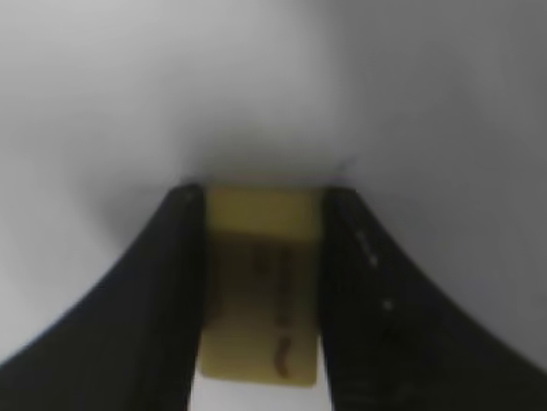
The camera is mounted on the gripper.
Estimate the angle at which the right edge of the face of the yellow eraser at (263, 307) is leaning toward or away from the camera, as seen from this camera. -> Toward the camera by 8°
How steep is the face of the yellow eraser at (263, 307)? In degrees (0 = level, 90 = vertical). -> 5°
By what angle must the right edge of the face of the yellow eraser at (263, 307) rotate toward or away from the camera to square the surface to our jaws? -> Turn it away from the camera by 7°
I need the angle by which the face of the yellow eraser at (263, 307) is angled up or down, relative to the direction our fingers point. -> Up by 3°
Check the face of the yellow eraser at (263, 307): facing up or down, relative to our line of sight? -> Down
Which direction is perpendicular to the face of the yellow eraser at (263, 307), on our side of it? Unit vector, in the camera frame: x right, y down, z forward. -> x=-0.09, y=0.49, z=-0.86
